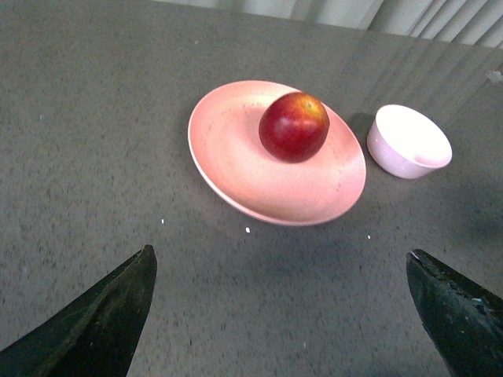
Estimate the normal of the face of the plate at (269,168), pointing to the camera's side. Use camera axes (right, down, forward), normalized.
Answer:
x=0.26, y=-0.56, z=-0.78
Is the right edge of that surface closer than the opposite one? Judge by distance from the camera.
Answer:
No
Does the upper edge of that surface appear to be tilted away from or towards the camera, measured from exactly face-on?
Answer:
Away
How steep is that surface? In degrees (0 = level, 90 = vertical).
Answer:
1°
